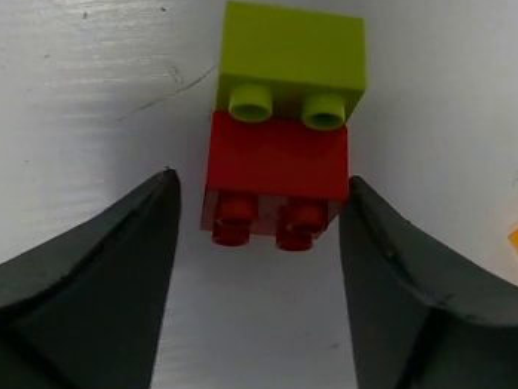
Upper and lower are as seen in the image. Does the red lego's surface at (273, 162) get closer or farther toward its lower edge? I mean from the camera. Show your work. Normal (right, down, forward): [0.15, -0.24, -0.96]
Result: Closer.
